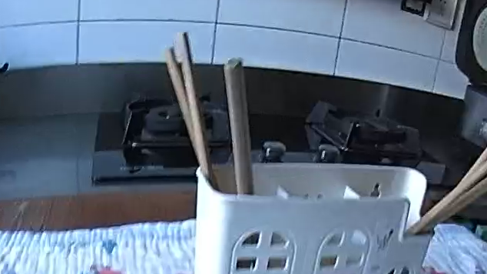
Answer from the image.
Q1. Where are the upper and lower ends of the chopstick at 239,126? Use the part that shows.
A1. 233,58 and 244,194

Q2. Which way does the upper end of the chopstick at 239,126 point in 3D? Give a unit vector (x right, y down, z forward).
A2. [-0.06, -0.78, -0.62]

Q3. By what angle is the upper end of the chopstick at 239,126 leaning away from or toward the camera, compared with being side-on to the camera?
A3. 38° toward the camera.

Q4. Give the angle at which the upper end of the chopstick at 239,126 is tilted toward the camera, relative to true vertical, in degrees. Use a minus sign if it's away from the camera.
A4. 24

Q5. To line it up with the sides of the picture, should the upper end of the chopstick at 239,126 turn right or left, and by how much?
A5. Turn it 5° right.

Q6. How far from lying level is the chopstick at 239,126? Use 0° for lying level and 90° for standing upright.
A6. 65°.

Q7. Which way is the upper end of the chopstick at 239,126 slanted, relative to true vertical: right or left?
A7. Left.

